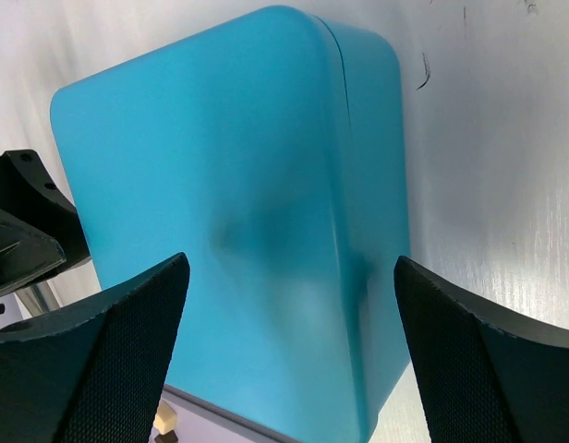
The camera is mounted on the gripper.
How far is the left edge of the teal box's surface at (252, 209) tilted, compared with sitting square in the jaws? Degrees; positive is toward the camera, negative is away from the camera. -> -31
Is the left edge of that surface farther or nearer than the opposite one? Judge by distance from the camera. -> farther
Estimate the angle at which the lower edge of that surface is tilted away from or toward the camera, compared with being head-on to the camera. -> 18° away from the camera
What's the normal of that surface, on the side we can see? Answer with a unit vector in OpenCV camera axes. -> x=-0.55, y=0.27, z=-0.79
